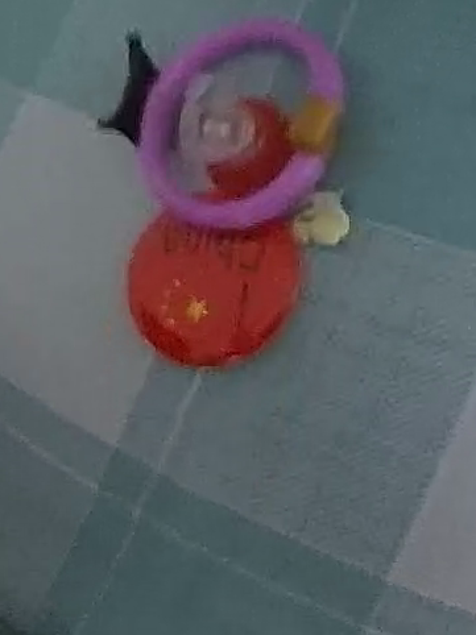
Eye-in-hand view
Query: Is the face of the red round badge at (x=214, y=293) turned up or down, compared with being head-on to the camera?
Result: up
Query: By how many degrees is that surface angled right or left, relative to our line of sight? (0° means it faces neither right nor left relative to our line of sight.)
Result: 23 degrees left
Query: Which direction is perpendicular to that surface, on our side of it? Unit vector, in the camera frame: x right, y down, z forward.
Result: x=-0.36, y=-0.12, z=-0.92
